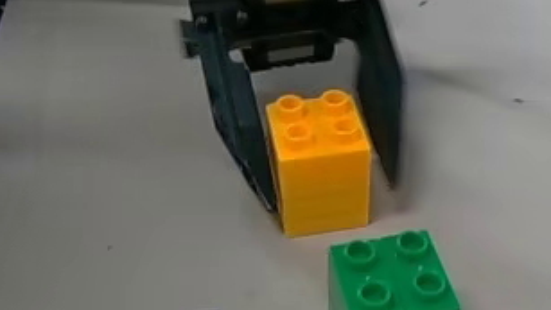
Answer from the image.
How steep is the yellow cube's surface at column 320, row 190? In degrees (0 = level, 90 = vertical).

87°.

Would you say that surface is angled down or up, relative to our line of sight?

Down.

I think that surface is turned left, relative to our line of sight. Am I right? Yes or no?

No.

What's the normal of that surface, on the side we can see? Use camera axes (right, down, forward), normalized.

[0.16, 0.59, -0.79]

